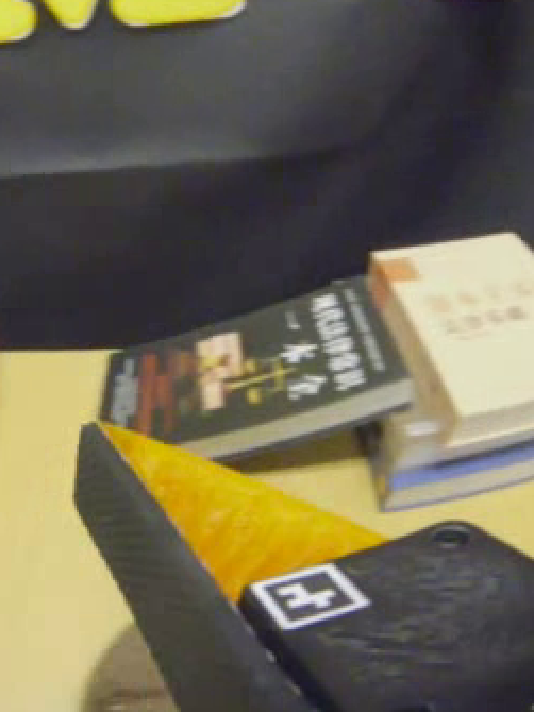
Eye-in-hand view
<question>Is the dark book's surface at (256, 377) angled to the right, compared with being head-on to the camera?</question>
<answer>nope</answer>
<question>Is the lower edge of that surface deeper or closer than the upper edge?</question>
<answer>closer</answer>
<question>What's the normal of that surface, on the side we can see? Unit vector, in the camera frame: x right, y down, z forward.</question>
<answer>[-0.29, -0.69, -0.66]</answer>
